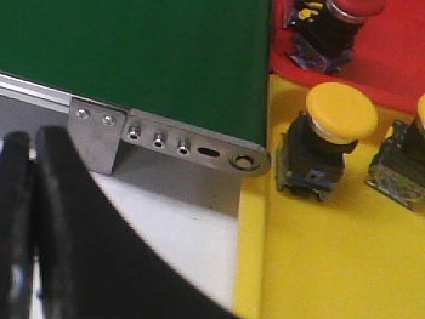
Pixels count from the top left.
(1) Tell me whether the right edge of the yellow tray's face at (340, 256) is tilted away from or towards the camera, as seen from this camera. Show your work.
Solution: Normal (right, down, forward): (0.25, -0.54, -0.80)
Result: Away from the camera.
